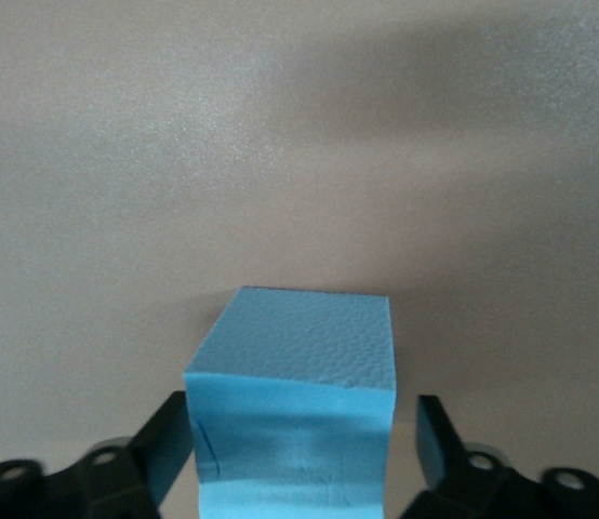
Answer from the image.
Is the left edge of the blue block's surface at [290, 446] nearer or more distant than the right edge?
more distant
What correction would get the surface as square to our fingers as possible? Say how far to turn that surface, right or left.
turn it 4 degrees right
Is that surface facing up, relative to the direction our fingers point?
no
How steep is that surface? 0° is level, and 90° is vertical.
0 degrees
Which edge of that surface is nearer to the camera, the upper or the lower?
the upper edge
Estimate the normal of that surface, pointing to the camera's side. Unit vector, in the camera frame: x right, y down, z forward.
[-0.14, 0.32, -0.94]
